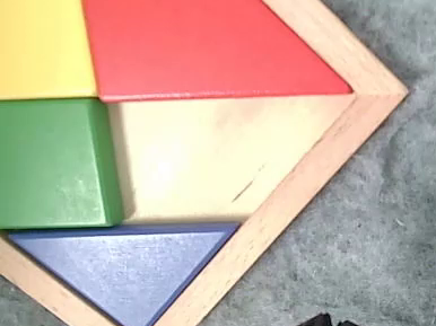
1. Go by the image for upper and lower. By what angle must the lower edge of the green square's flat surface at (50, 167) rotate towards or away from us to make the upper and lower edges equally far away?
Turn it towards us by 8°
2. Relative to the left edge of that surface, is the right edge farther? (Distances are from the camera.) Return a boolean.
False
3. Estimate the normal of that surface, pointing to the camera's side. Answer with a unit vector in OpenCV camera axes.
[-0.28, 0.09, -0.96]
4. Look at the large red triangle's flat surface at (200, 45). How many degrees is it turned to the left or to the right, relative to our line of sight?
Left by 17°
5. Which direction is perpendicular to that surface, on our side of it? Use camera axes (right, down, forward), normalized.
[-0.28, 0.10, -0.96]
